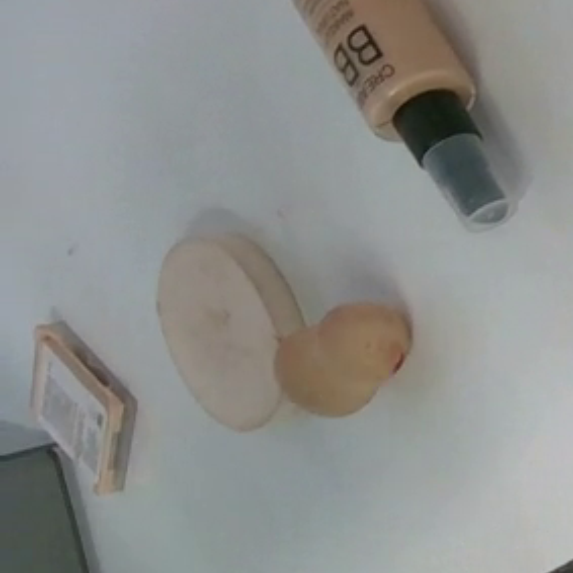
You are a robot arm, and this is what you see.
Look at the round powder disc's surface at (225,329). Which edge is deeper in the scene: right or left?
The left edge.
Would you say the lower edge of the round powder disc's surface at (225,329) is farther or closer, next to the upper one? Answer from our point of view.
Farther.
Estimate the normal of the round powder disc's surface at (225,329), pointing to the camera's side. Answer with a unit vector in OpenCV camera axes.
x=-0.84, y=0.15, z=-0.53
